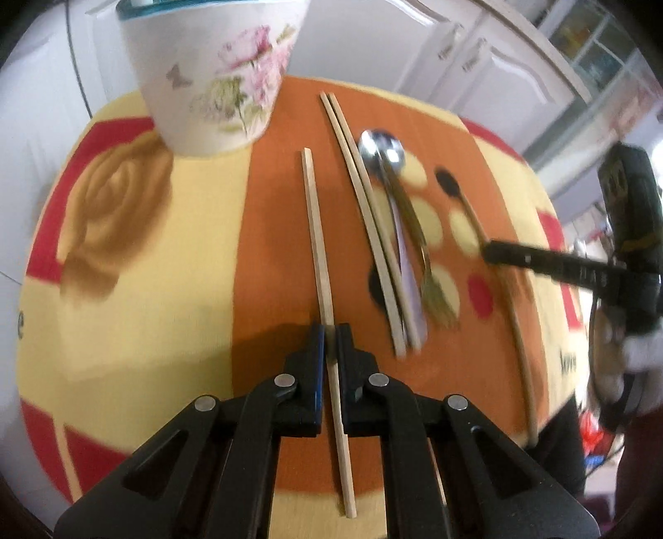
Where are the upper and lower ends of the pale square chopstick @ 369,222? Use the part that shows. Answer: 323,92 and 404,357
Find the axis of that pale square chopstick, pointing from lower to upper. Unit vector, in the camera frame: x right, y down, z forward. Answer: [-0.20, -0.93, 0.31]
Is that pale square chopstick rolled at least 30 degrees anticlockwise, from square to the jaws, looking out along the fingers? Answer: No
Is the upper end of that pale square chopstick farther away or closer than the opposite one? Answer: Farther away
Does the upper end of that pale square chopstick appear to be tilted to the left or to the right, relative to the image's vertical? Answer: To the left
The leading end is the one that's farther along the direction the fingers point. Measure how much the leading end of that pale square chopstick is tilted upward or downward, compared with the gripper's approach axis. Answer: Upward by 56 degrees
